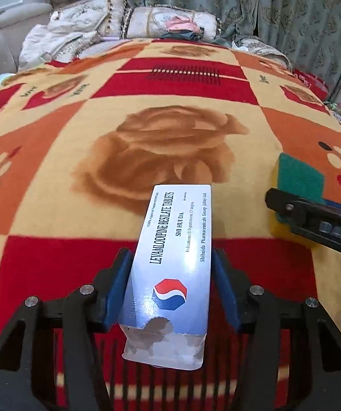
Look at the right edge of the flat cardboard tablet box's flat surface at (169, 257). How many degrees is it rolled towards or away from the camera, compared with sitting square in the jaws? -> 6 degrees towards the camera
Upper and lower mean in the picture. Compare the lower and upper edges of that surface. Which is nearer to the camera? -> The lower edge
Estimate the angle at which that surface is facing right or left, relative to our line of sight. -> 7 degrees left
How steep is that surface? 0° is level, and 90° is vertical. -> 17 degrees
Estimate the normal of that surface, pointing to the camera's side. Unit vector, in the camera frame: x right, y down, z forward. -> [-0.10, -0.72, -0.69]
